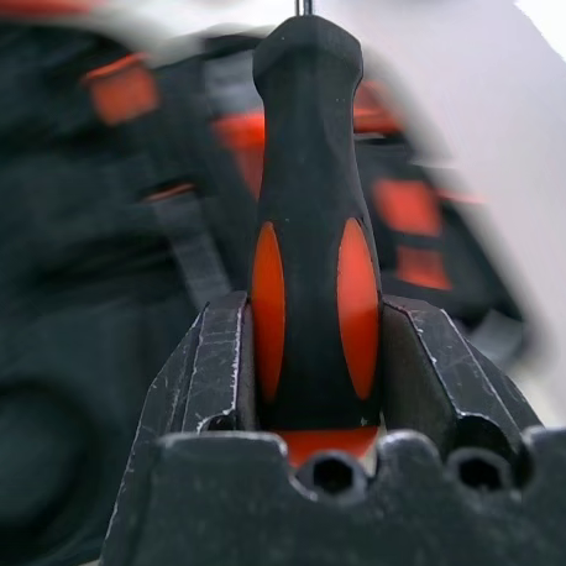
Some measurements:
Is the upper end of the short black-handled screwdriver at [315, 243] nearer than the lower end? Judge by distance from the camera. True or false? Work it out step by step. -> Ends: upper [302, 1]; lower [325, 464]
Axis, lower to upper (right, down, forward): [-0.03, -0.96, 0.28]
Result: False.
